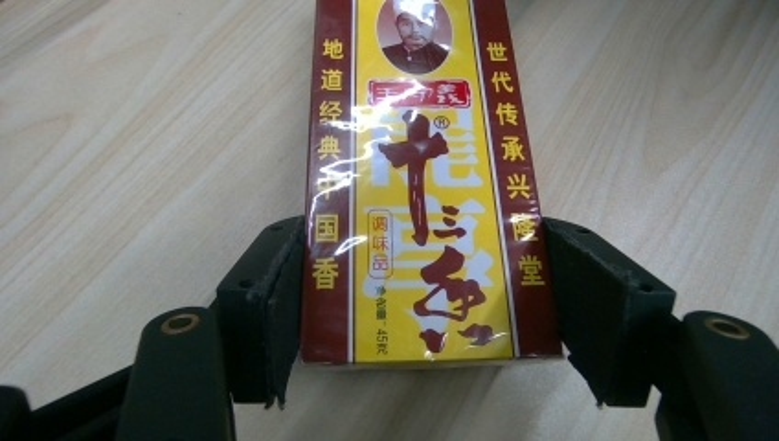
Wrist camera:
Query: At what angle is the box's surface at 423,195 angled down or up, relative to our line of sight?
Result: Up by 24°
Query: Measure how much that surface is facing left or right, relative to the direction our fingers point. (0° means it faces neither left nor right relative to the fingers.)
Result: Right by 3°
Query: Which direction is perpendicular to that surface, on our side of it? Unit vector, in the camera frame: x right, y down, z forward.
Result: (0.04, -0.35, -0.94)
